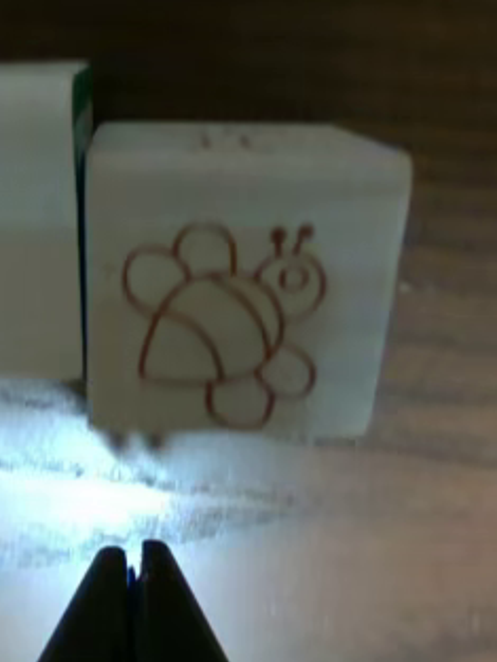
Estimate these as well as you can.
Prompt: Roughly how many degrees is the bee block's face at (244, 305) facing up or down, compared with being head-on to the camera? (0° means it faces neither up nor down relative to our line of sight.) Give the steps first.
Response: Normal (right, down, forward): x=0.14, y=0.37, z=-0.92
Result: Down by 20 degrees.

